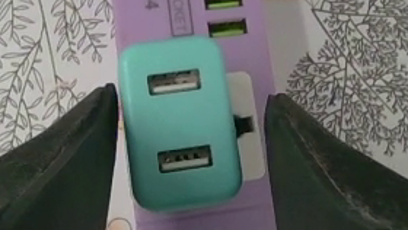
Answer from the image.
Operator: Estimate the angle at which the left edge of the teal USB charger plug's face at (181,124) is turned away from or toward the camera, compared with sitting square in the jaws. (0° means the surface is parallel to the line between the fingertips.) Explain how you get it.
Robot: Normal (right, down, forward): (0.11, -0.12, -0.99)
Line between the fingertips: (1.00, 0.00, 0.01)
Result: 6° toward the camera
